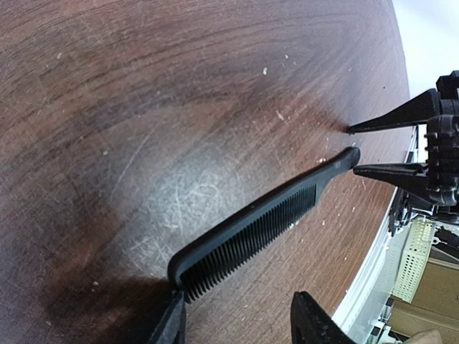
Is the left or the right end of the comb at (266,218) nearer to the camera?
Left

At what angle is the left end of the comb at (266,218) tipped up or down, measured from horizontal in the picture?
36 deg down

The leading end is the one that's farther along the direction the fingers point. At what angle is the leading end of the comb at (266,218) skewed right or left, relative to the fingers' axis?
46 deg right

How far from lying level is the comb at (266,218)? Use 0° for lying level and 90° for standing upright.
0 deg

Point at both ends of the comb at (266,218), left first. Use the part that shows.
(171,284) and (357,147)

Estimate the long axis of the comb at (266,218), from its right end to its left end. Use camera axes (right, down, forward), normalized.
(-0.74, 0.37, -0.56)

